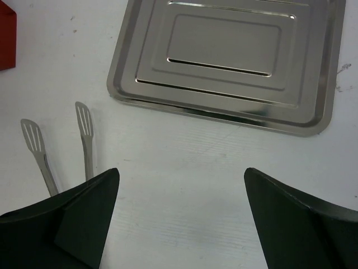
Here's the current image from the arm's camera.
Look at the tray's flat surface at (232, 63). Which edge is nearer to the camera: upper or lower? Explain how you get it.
Normal (right, down, forward): (-0.13, -0.17, -0.98)
Result: the lower edge

